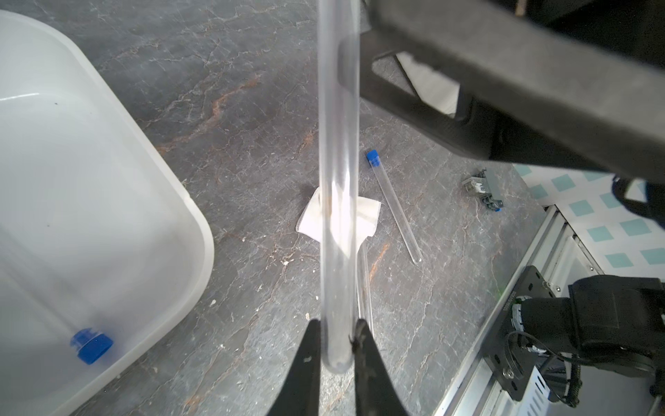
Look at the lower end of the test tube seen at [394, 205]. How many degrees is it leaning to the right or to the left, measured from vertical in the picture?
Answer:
24° to the right
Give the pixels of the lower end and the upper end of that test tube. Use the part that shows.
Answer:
[419, 262] and [370, 151]
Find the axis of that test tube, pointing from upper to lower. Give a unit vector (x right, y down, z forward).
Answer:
(0.37, 0.91, -0.20)
